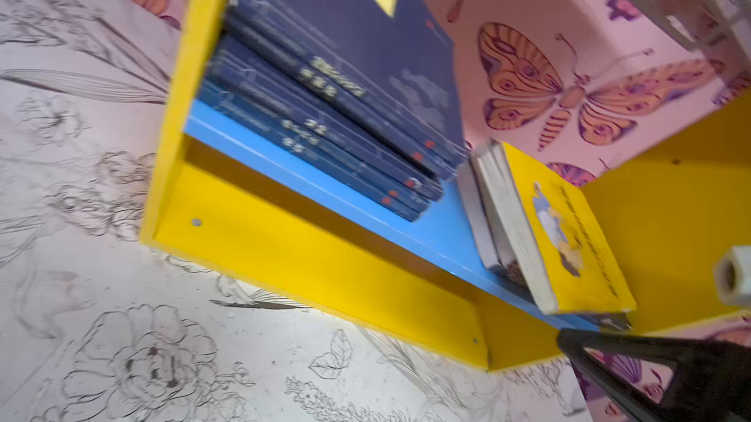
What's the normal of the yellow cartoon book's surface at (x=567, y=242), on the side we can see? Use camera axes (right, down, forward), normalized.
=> (0.67, -0.46, -0.58)
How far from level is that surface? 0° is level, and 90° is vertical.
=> 7°.
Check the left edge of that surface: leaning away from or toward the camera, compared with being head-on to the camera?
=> Toward.
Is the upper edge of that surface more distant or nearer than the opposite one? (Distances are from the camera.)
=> More distant.
